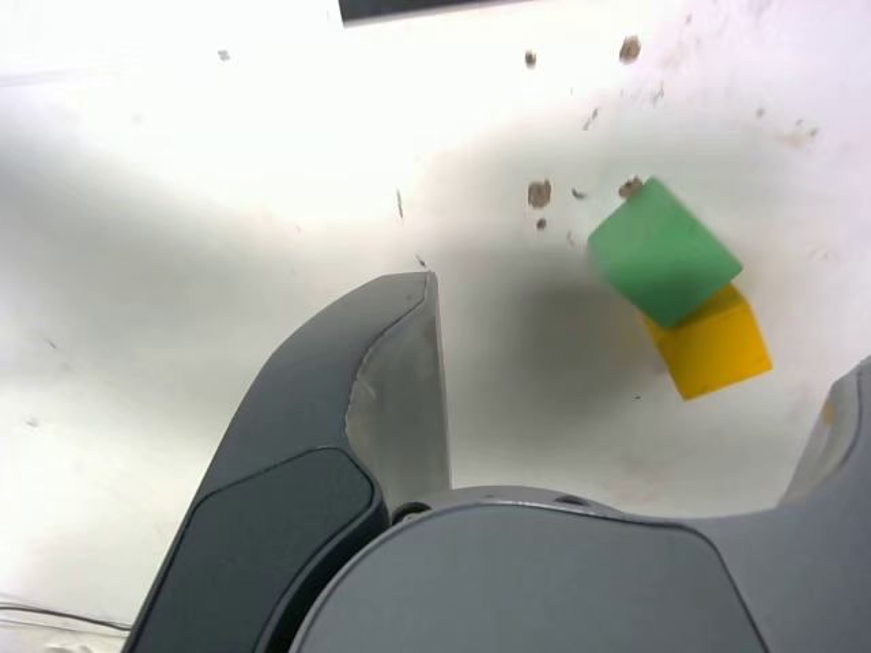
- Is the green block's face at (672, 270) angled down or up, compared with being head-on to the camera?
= Down.
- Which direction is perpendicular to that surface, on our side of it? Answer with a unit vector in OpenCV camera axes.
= [-0.07, 0.54, -0.84]
